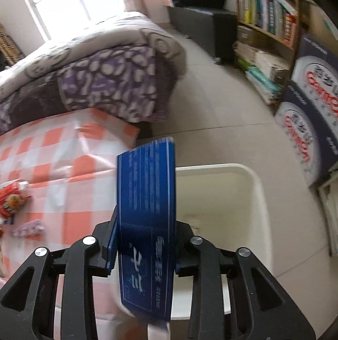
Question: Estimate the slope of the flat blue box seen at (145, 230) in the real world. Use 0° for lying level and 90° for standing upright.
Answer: 19 deg

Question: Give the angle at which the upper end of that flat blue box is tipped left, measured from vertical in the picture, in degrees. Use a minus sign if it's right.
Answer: 0

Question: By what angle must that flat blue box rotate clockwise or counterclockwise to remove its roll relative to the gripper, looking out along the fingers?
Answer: 0 deg

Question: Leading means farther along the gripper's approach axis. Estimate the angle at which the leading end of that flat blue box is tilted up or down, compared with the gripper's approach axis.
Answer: up by 67 deg

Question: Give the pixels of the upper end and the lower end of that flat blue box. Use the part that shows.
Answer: (146, 137) and (144, 321)

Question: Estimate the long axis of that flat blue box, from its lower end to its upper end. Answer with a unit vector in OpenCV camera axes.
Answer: (-0.02, -0.99, 0.15)

